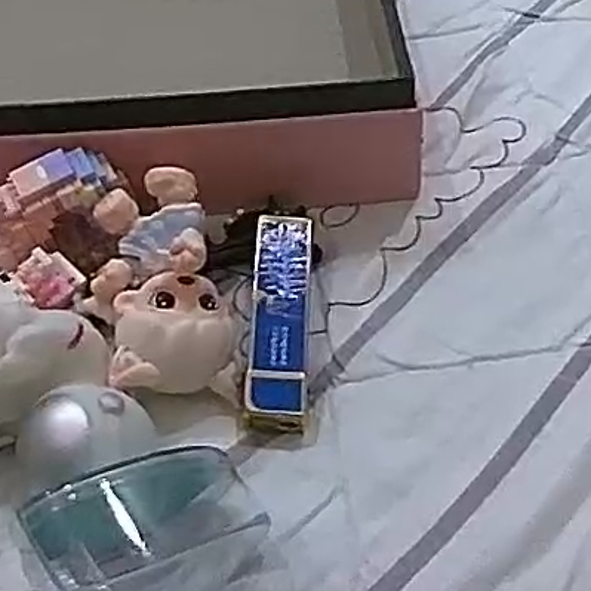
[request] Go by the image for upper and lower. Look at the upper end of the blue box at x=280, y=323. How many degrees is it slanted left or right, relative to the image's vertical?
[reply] Right by 2°.
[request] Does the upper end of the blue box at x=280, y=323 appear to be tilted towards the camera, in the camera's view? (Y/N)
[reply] N
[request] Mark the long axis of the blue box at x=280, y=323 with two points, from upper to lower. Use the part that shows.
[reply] x=284, y=216 and x=276, y=429
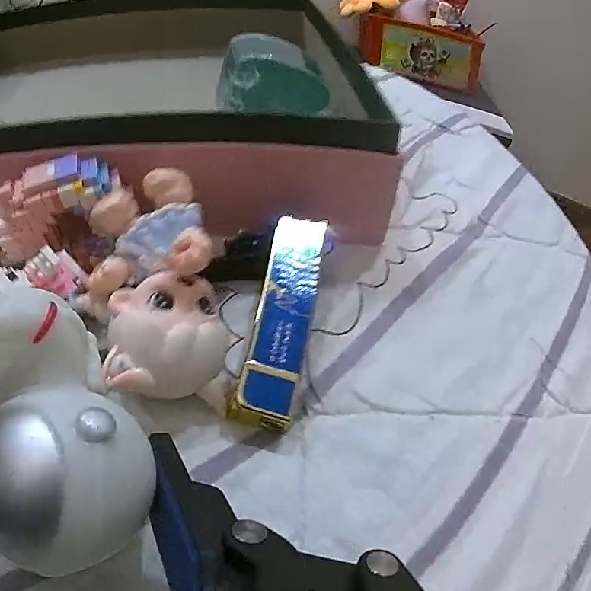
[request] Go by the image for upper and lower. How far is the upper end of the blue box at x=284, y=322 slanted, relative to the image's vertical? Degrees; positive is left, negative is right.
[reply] -13
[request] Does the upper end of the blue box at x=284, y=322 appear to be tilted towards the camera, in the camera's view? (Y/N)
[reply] N
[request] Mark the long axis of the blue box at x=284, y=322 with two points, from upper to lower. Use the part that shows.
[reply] x=305, y=217 and x=256, y=426
